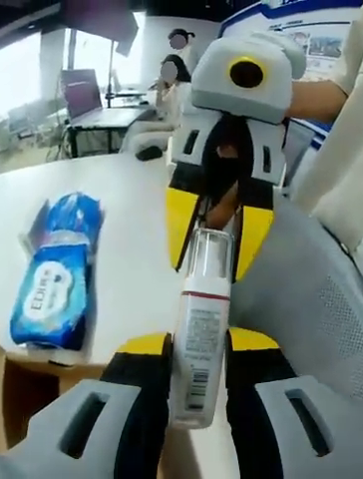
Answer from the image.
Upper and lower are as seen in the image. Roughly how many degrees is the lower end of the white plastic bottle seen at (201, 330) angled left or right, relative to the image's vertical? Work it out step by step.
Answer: Ends: lower (188, 428); upper (212, 228)
Result: 7 degrees left
